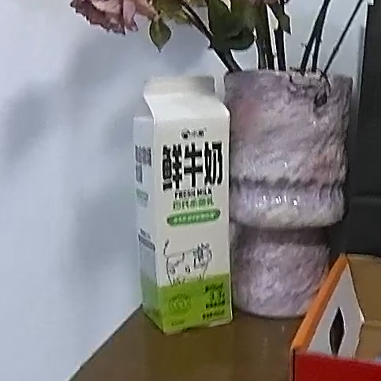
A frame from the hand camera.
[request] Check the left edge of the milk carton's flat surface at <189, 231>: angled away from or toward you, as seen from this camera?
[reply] toward me
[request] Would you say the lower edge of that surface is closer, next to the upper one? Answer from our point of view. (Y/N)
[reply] N
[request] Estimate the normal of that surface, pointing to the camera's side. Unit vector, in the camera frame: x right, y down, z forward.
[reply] x=0.34, y=0.13, z=-0.93
